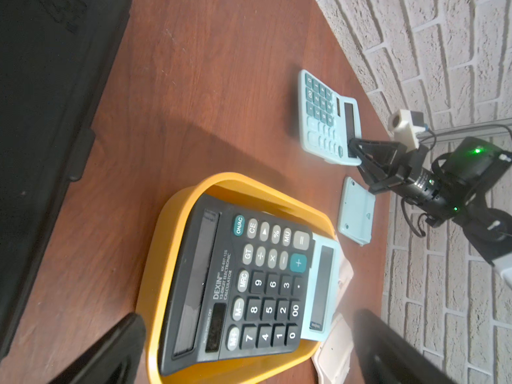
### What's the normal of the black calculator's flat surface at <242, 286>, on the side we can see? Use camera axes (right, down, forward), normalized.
(0.59, -0.02, -0.81)

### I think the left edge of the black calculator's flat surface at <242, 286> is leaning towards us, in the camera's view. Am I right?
Yes.

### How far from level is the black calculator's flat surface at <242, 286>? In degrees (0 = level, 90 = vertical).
10°.

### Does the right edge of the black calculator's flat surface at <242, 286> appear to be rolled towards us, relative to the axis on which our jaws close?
No.

